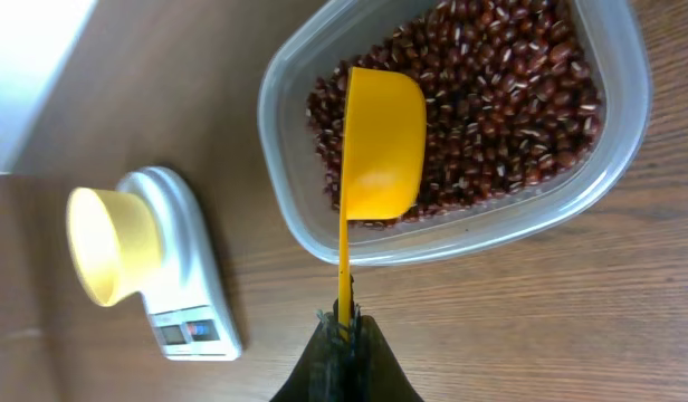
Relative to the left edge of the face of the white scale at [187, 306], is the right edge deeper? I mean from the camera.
No

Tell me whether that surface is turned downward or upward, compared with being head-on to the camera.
Downward

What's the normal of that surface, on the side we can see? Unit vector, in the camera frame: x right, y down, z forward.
x=-0.59, y=0.20, z=-0.78

